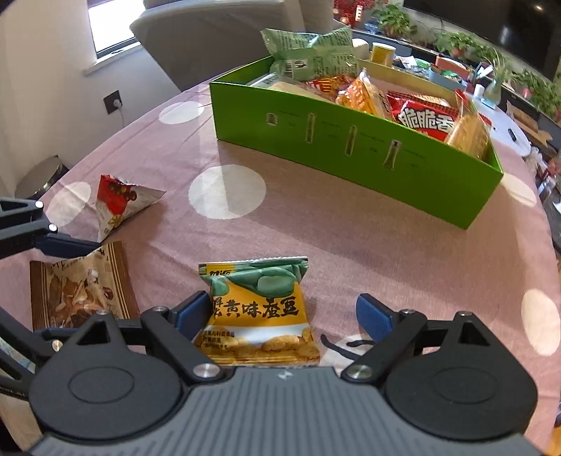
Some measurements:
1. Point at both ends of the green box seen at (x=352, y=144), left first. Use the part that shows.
(x=204, y=105) and (x=490, y=207)
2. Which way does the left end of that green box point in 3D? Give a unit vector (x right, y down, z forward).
[-0.88, -0.39, 0.29]
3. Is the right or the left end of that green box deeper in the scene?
left
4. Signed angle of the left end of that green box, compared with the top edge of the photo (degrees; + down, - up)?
-20
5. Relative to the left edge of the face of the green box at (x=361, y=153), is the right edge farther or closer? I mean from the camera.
closer
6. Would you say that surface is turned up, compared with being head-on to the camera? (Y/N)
N
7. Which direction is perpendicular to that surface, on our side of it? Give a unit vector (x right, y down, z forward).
[-0.47, 0.67, -0.57]
